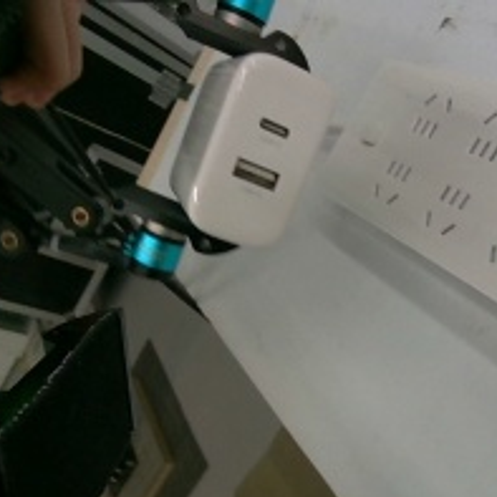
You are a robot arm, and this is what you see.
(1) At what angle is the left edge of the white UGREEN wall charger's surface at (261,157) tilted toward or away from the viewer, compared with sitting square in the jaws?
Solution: Toward by 14°
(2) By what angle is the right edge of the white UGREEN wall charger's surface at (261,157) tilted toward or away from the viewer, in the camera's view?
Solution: Away by 12°
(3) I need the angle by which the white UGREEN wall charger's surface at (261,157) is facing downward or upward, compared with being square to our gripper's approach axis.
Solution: Down by 5°
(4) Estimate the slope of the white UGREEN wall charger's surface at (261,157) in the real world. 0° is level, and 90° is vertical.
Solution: 73°
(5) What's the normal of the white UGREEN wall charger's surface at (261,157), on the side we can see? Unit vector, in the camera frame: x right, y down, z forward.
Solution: (0.18, 0.29, -0.94)
